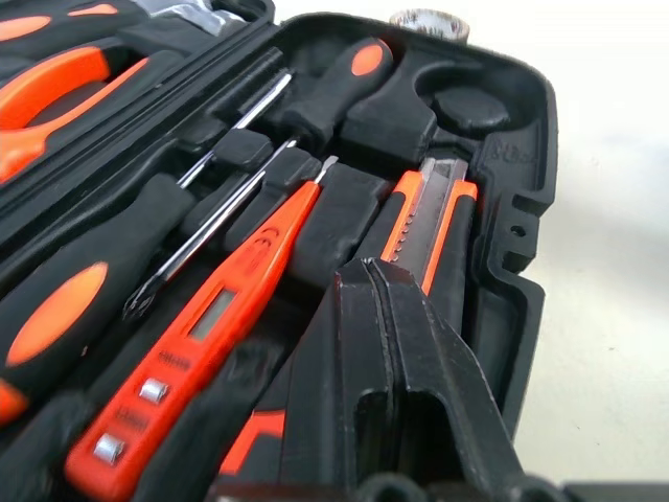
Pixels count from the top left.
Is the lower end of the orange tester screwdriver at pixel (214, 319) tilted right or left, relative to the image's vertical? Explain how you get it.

Ends: lower (81, 492); upper (318, 184)
Result: Left

